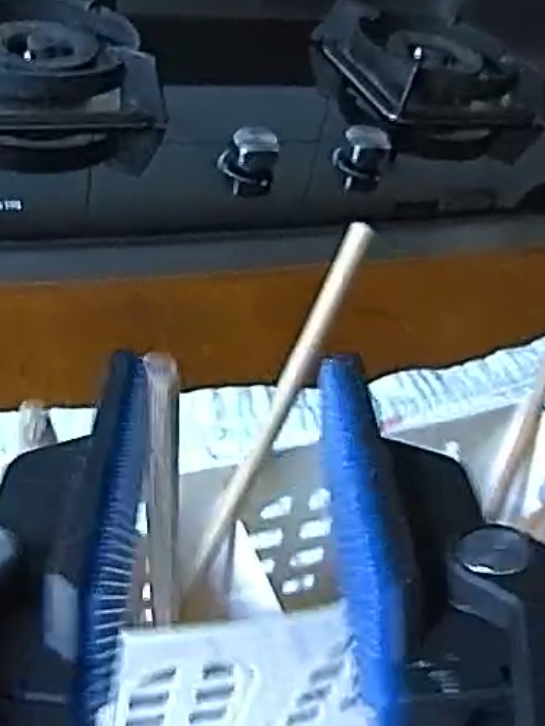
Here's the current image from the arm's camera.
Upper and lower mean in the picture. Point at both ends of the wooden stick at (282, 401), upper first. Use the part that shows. (365, 224) and (195, 575)
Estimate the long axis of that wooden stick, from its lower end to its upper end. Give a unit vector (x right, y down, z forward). (0.41, -0.88, -0.22)
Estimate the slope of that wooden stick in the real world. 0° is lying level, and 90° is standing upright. 61°
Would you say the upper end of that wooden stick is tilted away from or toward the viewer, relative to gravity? Away
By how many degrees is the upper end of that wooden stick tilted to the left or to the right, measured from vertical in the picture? Right by 26°
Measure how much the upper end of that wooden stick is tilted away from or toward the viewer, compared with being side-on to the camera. Toward by 15°
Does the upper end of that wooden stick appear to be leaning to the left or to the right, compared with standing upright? Right
